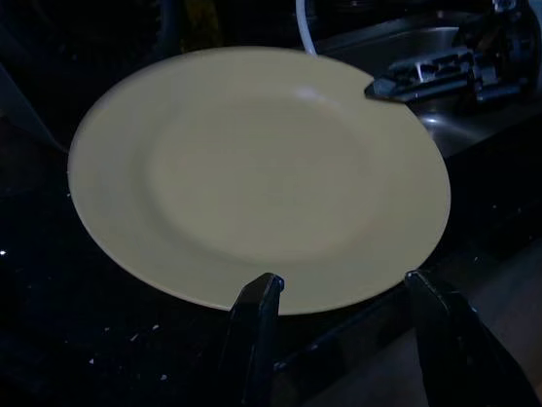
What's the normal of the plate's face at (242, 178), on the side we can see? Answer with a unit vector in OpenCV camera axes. (0.05, -0.65, -0.75)
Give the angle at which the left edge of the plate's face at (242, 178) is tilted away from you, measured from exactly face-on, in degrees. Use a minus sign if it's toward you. 0
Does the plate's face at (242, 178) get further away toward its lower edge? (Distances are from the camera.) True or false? False.
